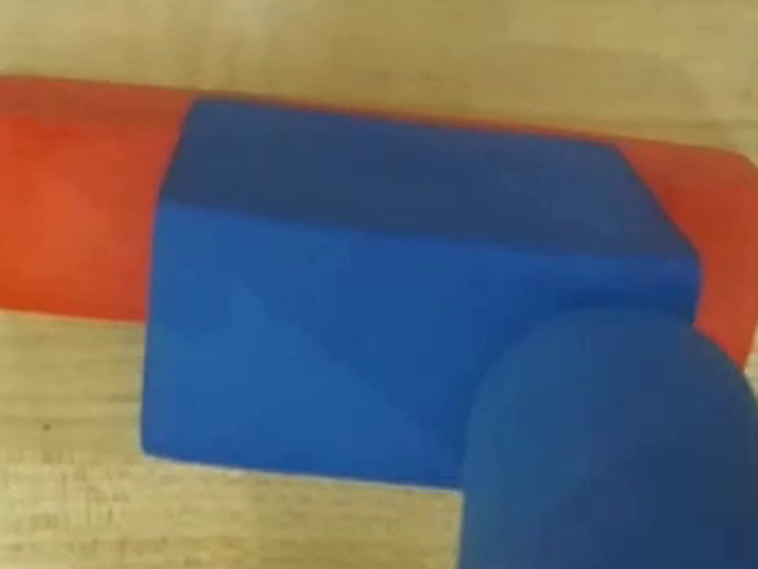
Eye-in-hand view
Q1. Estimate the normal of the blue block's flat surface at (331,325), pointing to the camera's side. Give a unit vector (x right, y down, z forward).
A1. (-0.02, 0.29, -0.96)

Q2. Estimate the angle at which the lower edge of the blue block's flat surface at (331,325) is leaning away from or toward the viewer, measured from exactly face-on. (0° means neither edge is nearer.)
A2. 18° away from the viewer

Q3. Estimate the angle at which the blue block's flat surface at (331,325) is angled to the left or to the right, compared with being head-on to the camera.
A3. 3° to the left

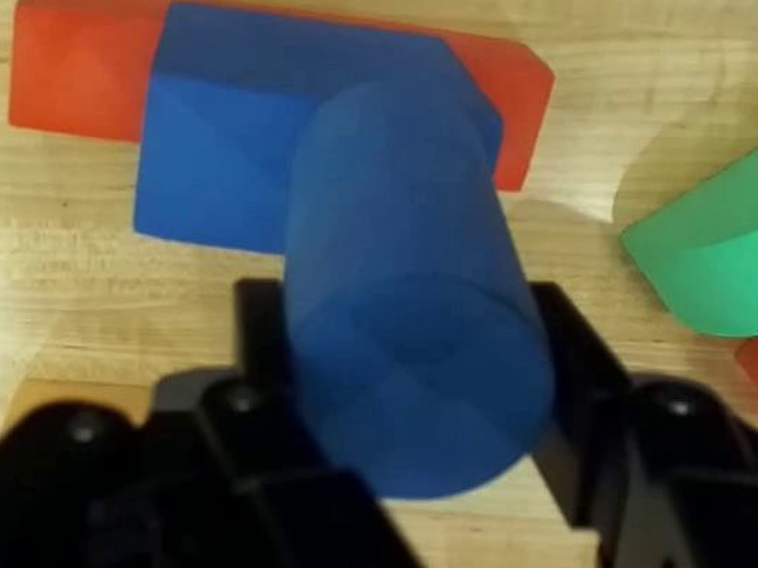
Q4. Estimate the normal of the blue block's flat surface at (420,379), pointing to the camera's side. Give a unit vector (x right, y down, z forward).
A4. (0.05, 0.26, -0.96)

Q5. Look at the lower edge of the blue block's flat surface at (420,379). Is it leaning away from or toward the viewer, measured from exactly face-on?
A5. away from the viewer

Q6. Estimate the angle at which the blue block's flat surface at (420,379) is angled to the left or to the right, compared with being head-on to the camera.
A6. 5° to the right

